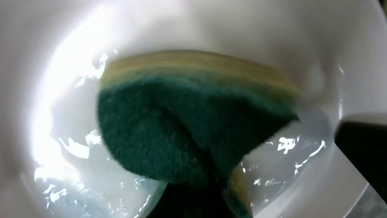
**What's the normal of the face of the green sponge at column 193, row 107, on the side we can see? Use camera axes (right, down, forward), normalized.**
x=0.15, y=0.18, z=-0.97

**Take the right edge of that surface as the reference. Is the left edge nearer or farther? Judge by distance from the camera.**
nearer

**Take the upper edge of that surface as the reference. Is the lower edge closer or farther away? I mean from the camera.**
farther away

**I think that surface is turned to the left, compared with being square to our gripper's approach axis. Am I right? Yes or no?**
no

